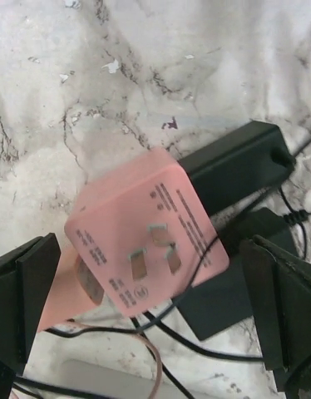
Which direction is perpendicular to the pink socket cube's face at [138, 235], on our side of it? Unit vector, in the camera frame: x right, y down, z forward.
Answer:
[0.11, 0.25, -0.96]
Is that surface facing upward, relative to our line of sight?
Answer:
Nope
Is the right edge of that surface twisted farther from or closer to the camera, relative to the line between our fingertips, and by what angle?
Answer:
8° farther
